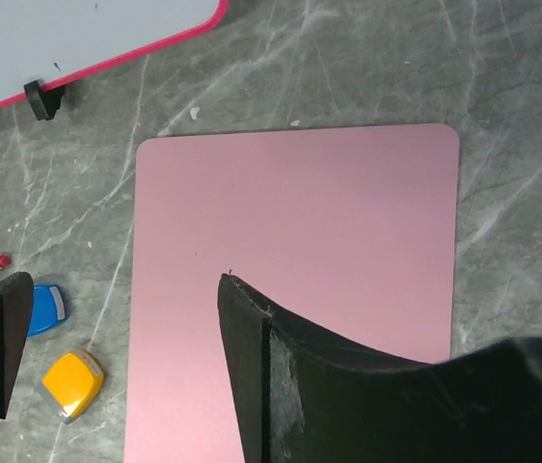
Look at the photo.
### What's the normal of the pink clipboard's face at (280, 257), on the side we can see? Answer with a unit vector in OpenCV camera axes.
[-0.15, -0.01, -0.99]

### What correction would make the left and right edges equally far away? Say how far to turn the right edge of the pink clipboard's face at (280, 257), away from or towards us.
Turn it away from us by 7°

